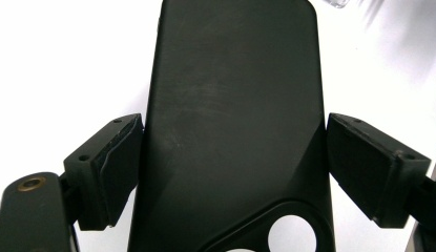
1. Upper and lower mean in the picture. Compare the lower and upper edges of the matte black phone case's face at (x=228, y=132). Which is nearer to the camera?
Lower
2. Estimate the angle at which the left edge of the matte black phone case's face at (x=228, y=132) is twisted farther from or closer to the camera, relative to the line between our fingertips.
5° closer
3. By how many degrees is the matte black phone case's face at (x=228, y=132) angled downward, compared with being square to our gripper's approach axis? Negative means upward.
-33
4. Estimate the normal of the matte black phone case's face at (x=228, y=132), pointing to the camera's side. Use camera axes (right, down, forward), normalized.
x=0.08, y=-0.25, z=-0.97
